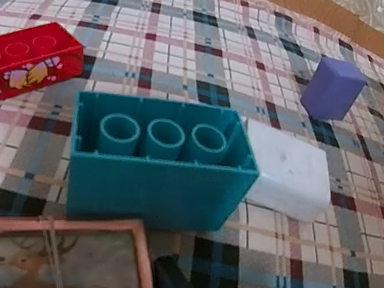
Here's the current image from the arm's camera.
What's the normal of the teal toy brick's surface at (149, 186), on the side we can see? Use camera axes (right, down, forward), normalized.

[0.19, 0.70, -0.69]

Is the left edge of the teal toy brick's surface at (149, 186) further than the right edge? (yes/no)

no

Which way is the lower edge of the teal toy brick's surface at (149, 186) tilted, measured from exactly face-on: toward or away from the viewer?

away from the viewer

